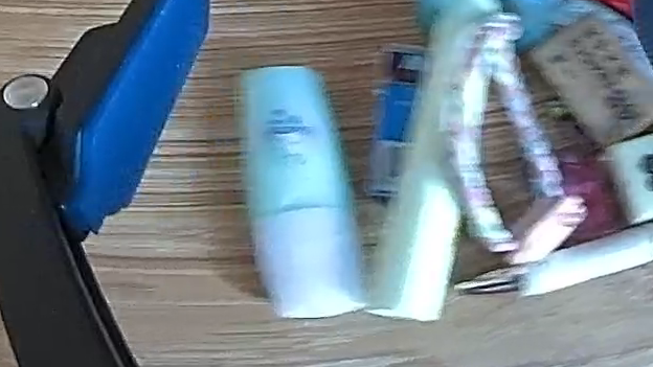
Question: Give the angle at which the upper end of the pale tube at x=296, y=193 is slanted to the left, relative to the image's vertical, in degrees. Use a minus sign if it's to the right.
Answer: 8

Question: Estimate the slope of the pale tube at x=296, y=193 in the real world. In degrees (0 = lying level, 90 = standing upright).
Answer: 1°

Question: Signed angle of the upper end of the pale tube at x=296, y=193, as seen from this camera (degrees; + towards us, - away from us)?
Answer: -16

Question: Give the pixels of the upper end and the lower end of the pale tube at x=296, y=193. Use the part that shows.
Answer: x=279, y=66 and x=317, y=318

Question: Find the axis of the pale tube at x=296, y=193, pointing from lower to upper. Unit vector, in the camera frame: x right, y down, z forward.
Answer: x=-0.13, y=-0.95, z=0.27

